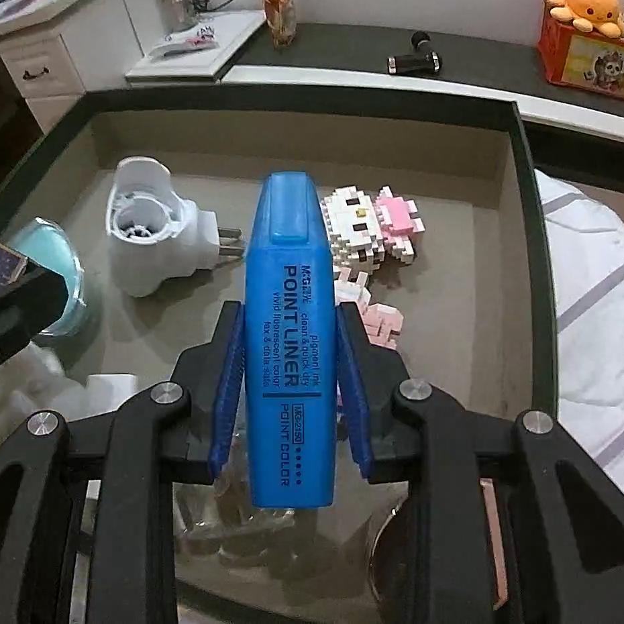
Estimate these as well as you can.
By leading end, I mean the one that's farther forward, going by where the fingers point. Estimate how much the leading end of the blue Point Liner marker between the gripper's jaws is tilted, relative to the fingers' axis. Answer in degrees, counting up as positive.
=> 50
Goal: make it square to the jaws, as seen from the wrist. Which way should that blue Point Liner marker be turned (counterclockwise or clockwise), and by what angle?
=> 0 degrees.
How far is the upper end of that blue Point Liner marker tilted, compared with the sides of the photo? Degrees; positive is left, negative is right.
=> 0
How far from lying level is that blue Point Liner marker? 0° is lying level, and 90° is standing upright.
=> 17 degrees.
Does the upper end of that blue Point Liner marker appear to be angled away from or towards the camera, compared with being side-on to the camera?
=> Away.
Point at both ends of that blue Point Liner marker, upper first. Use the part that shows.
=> (x=291, y=172) and (x=292, y=508)
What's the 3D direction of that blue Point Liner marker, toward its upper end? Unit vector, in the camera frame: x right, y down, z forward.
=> (-0.02, -0.98, 0.20)
